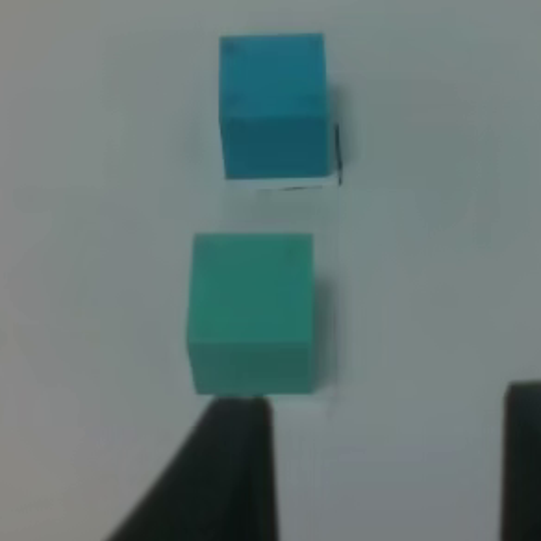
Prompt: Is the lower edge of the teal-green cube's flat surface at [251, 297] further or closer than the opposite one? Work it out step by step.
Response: Normal (right, down, forward): (-0.01, -0.49, -0.87)
Result: closer

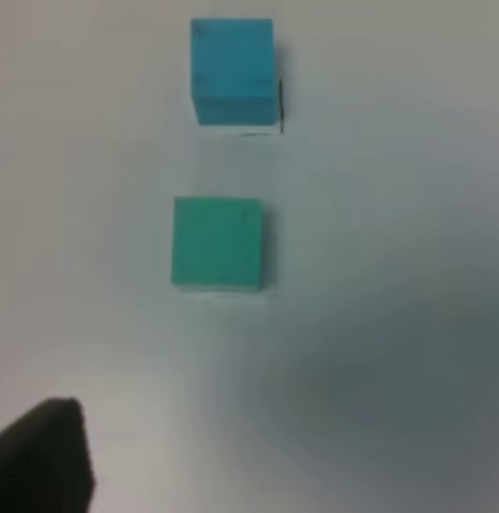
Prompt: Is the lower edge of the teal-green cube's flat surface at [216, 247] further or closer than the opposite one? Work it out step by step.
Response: Normal (right, down, forward): (0.04, -0.16, -0.99)
Result: closer

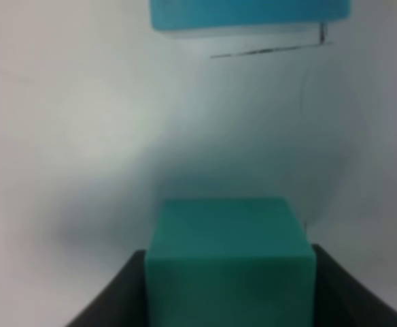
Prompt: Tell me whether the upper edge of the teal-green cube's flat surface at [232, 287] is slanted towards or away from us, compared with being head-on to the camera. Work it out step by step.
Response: Normal (right, down, forward): (0.01, 0.21, -0.98)
Result: towards

